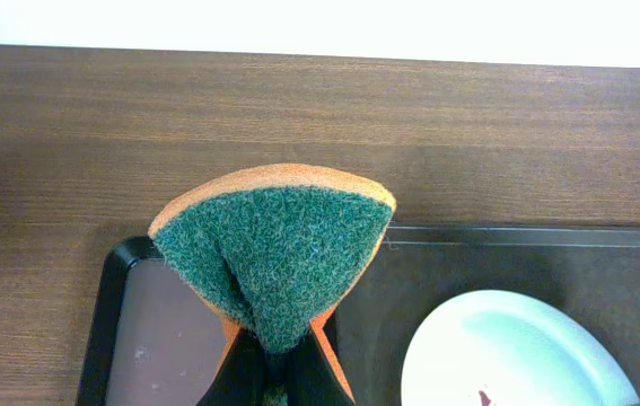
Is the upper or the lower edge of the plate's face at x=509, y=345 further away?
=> upper
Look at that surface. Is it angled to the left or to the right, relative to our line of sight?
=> right
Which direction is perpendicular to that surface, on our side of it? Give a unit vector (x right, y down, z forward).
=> [0.11, -0.43, -0.89]
